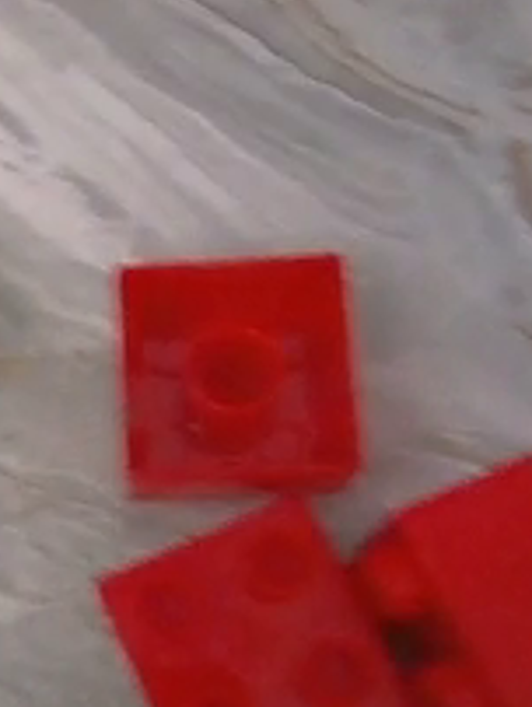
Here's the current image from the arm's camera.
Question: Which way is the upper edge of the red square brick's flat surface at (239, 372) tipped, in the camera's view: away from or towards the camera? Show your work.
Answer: Normal (right, down, forward): x=0.06, y=-0.21, z=-0.98
Result: away from the camera

